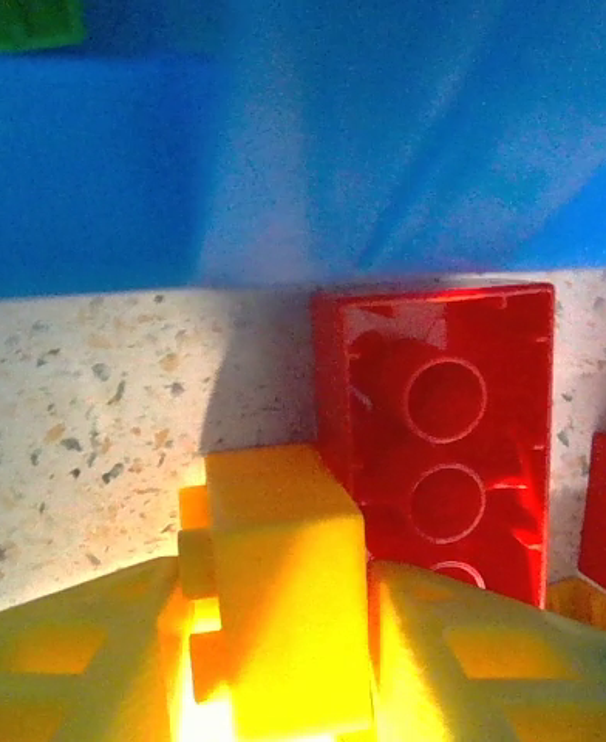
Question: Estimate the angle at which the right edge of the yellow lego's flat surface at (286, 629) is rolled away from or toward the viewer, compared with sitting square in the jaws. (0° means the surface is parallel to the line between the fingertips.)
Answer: 9 degrees away from the viewer

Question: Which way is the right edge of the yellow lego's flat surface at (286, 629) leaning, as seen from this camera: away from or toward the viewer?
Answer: Away from the viewer

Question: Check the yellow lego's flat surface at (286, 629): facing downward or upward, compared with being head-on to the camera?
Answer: Downward

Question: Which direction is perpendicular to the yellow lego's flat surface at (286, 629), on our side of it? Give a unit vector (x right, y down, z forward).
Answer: [0.19, 0.08, -0.98]

